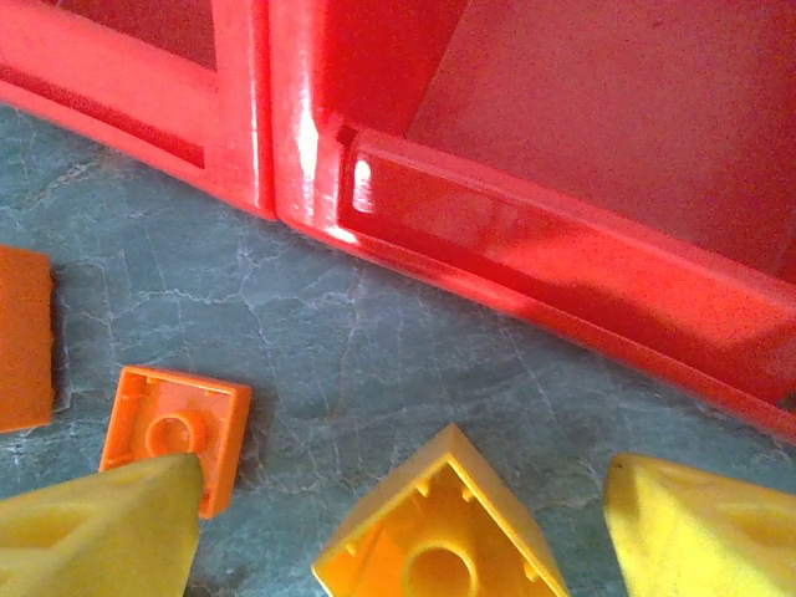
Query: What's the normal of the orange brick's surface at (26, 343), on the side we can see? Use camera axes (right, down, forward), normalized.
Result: [0.98, -0.11, -0.14]
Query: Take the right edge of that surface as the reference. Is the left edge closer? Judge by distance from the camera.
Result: yes
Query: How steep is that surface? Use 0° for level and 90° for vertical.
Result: 90°
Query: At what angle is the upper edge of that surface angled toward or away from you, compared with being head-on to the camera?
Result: 6° away
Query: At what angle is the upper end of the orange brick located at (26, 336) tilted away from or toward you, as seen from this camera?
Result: 5° away
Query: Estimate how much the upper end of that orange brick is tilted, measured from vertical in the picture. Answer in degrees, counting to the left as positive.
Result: 0
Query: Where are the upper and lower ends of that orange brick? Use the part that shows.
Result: (26, 246) and (26, 428)
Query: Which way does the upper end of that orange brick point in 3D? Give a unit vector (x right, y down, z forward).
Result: [-0.10, -0.99, 0.12]
